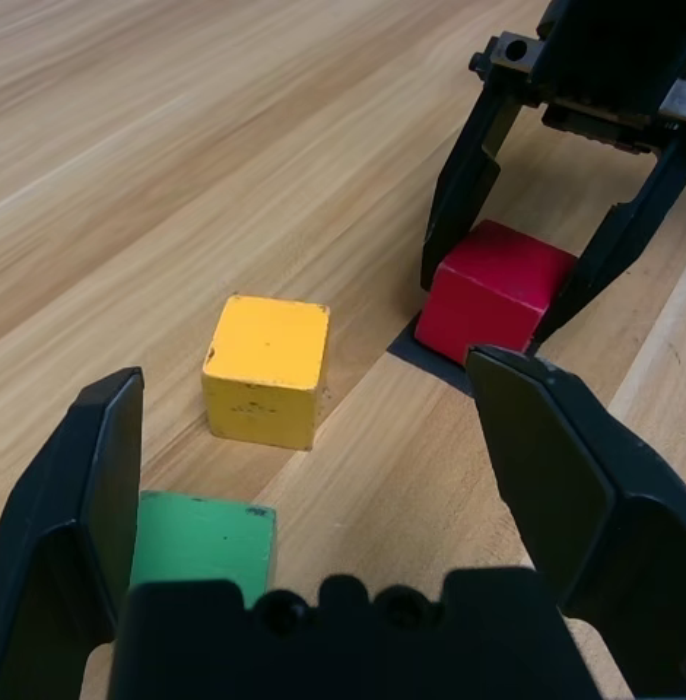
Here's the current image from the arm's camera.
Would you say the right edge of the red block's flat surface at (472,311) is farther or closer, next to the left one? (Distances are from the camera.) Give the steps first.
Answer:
Normal (right, down, forward): [-0.54, 0.54, -0.65]
Result: Closer.
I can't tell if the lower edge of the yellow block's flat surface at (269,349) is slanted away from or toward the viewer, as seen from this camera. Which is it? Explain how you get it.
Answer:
Normal (right, down, forward): [0.08, -0.62, -0.78]
Result: Toward the viewer.
